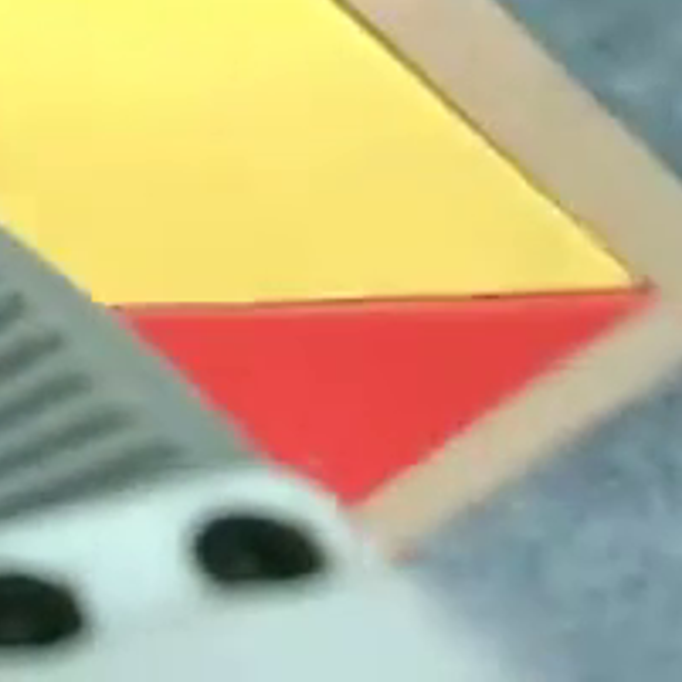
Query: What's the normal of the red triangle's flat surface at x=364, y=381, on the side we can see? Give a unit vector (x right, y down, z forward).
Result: x=0.27, y=0.64, z=-0.72
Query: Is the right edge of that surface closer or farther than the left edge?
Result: farther
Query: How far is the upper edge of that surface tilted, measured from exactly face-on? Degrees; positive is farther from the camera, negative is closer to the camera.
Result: -43
